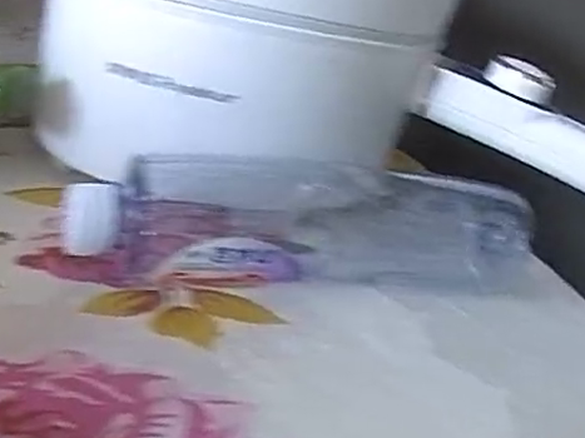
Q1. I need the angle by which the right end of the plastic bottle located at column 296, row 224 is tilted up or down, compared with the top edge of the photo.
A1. 2° down

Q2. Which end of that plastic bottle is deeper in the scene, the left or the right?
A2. Right

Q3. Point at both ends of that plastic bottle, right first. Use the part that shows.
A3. column 530, row 245 and column 62, row 224

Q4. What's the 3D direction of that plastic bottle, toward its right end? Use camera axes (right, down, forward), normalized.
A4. [0.85, 0.05, 0.52]

